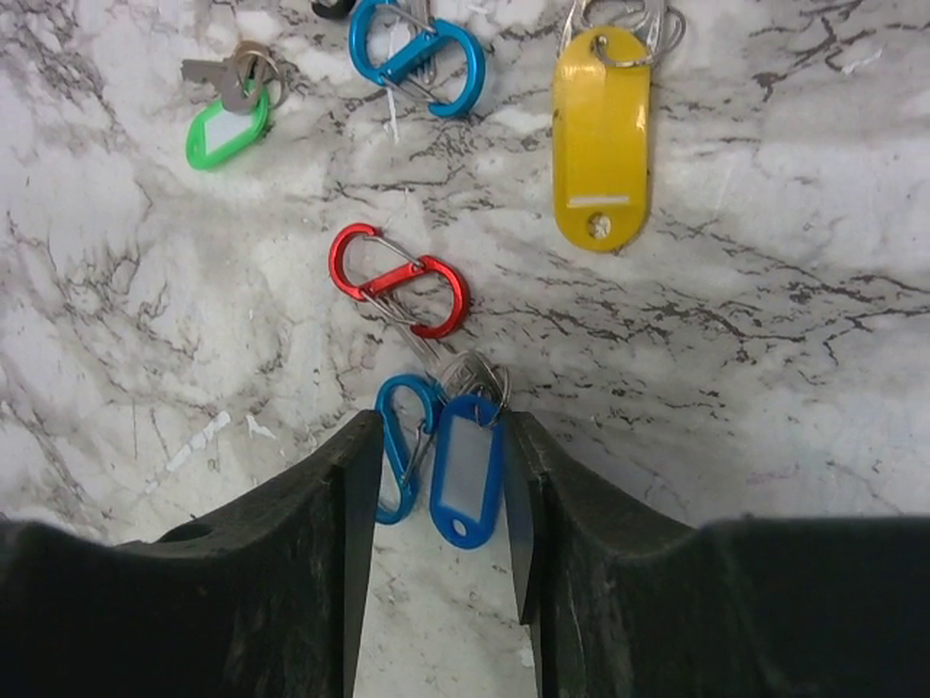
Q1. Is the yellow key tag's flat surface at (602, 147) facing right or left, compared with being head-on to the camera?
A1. Left.

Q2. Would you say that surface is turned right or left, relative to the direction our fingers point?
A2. Left.

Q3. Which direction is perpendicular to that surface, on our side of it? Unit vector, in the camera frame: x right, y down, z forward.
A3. [-0.47, 0.24, -0.85]

